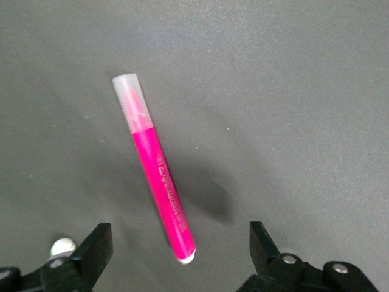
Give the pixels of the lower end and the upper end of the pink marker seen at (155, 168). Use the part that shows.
(188, 263) and (123, 74)
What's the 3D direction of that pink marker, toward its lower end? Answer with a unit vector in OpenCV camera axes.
x=0.30, y=0.95, z=0.10
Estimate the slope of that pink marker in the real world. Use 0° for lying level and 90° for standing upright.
3 deg
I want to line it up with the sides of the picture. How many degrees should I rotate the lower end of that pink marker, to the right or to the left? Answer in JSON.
{"turn": "left", "degrees": 19}
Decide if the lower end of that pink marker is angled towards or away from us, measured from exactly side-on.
away
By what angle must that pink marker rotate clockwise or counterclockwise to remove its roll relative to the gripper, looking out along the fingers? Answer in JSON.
{"turn": "CW", "degrees": 17}
